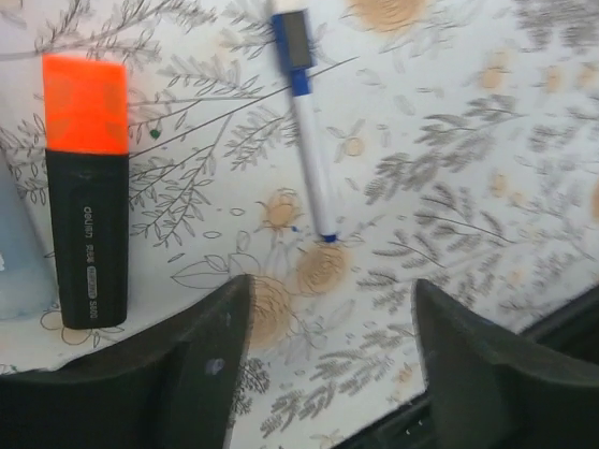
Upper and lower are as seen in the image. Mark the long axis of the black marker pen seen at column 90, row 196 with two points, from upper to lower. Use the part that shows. column 81, row 56 and column 99, row 328
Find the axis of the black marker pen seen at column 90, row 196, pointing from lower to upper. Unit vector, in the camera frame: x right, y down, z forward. (0.08, -0.96, -0.27)
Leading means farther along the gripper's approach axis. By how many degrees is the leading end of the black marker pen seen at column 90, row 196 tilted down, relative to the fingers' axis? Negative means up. -57
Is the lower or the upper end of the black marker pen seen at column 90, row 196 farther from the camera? Lower
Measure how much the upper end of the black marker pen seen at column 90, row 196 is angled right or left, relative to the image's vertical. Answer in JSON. {"direction": "left", "degrees": 4}
